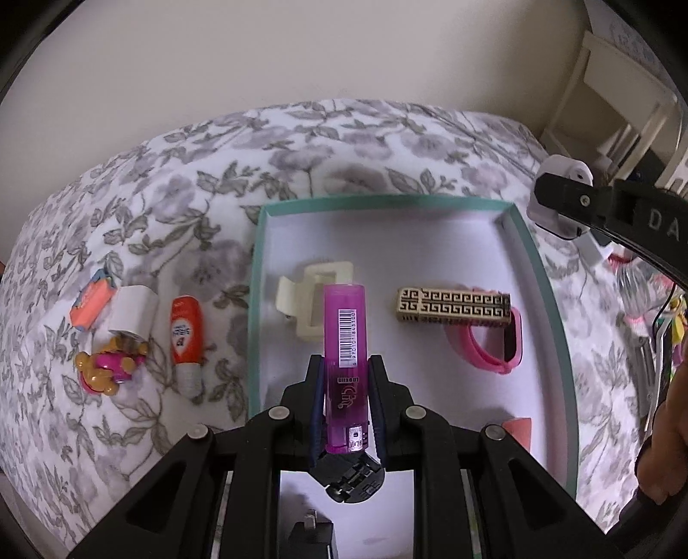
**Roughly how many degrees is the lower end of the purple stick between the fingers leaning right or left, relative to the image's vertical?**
right by 1°

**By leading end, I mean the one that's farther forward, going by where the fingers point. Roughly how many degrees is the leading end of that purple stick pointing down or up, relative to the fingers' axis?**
up by 64°

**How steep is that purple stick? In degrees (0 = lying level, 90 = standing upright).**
12°

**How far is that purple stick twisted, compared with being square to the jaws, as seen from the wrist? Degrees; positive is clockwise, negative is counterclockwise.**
-2

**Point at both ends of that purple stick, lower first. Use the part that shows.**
(348,453) and (344,284)

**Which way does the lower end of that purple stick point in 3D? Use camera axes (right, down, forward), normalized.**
[0.02, 0.97, -0.25]

